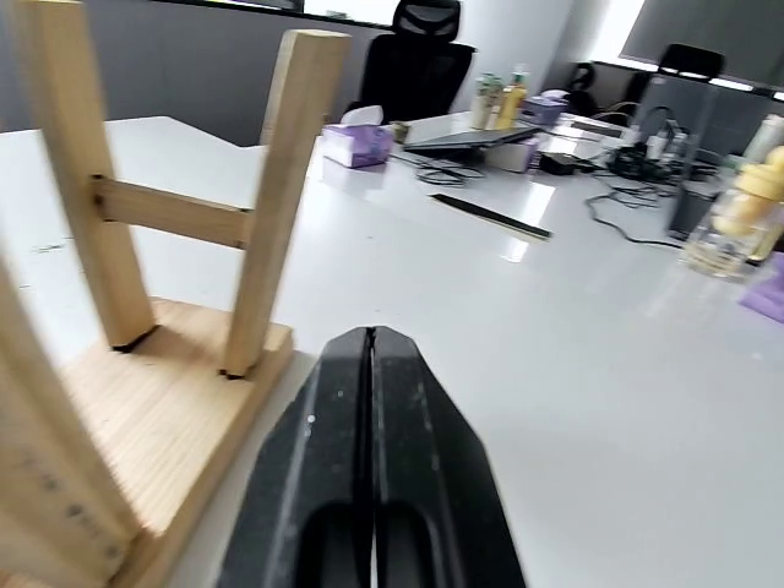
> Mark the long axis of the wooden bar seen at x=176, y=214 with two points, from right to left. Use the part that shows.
x=248, y=229 and x=92, y=196
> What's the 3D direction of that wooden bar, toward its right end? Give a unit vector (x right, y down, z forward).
[0.98, 0.21, 0.03]
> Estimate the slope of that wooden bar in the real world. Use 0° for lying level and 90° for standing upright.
3°
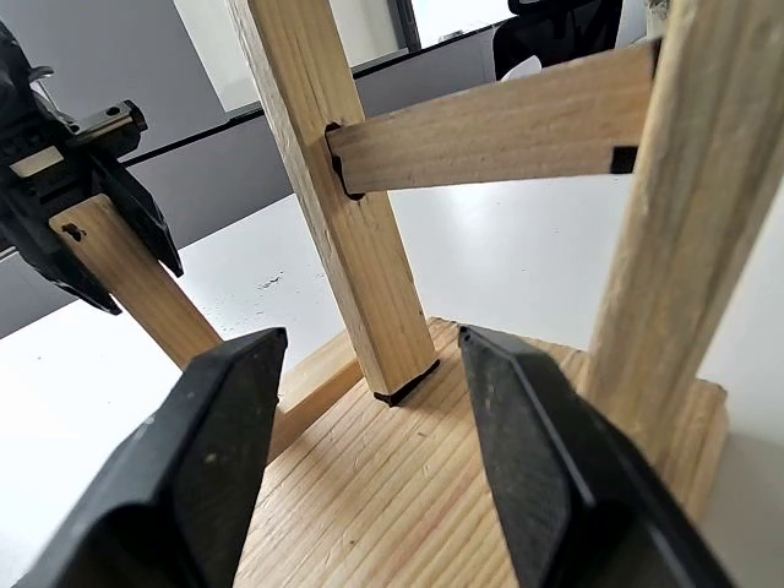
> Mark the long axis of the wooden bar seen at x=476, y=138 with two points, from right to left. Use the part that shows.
x=654, y=106 and x=333, y=164
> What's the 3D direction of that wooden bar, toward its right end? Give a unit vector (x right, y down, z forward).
[0.64, 0.17, -0.75]
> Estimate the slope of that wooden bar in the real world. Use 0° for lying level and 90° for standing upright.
0°
